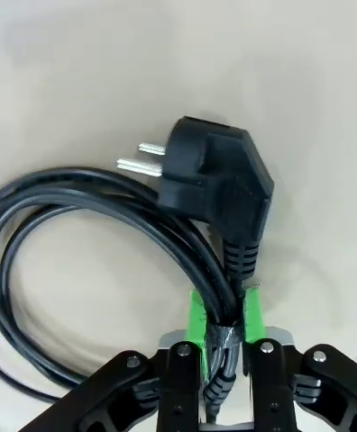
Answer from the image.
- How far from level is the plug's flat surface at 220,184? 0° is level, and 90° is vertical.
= 7 deg
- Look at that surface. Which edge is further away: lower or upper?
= lower
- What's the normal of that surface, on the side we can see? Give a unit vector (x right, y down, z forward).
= (-0.23, 0.37, -0.90)
